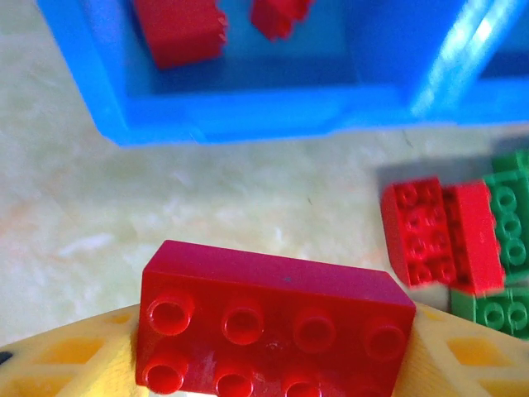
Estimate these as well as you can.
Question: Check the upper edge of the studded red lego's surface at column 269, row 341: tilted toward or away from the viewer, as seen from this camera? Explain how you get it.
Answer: Normal (right, down, forward): (0.00, 0.19, -0.98)
Result: Toward

